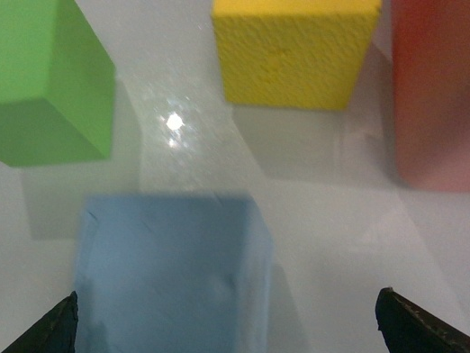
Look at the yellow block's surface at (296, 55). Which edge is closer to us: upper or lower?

Upper

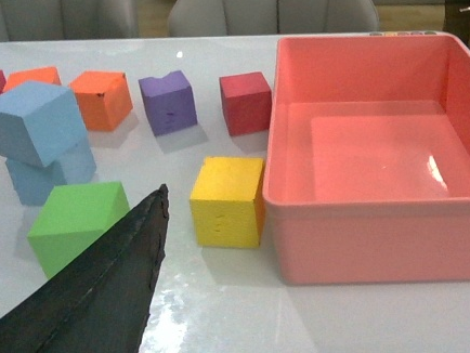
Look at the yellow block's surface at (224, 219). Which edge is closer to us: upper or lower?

Upper

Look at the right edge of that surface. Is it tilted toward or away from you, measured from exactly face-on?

Toward

